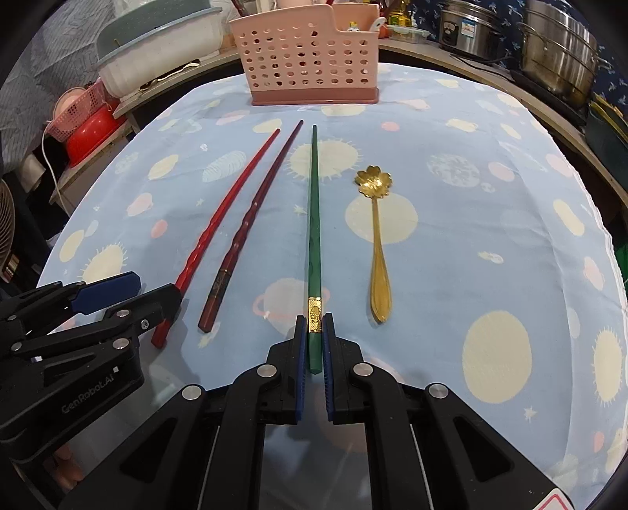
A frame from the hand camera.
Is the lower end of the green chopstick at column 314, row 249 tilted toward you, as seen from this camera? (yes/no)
yes
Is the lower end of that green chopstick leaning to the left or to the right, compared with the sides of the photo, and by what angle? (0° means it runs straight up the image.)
0 degrees
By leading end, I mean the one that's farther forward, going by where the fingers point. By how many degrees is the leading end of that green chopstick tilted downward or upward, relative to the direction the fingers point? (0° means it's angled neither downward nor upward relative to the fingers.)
up by 43 degrees
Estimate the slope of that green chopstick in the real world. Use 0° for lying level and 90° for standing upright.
1 degree
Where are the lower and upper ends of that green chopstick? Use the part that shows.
column 315, row 373 and column 314, row 124
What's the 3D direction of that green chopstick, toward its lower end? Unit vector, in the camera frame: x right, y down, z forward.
x=0.00, y=0.83, z=-0.56
